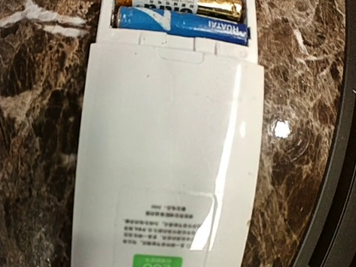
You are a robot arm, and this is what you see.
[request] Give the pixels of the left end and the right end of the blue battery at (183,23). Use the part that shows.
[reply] (117,16) and (248,37)
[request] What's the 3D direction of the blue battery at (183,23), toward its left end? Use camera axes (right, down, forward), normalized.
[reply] [-0.98, -0.14, -0.13]
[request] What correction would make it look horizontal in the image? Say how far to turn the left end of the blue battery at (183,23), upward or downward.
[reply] Turn it 9° downward.
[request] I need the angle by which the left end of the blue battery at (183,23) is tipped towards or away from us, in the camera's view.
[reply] 6° towards us.
